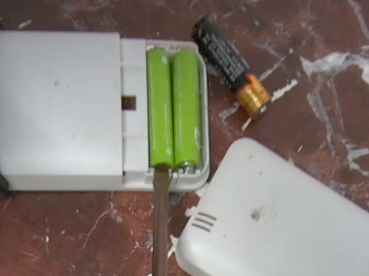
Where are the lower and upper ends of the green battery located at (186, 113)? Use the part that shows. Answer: (187, 171) and (185, 48)
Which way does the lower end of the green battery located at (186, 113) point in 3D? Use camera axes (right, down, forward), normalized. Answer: [0.03, 0.87, -0.50]
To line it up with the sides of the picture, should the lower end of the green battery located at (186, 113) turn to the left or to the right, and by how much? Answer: turn it 1 deg to the left
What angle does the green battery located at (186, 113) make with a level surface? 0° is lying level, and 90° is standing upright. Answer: 0 deg
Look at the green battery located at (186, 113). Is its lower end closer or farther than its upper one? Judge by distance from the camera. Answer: closer
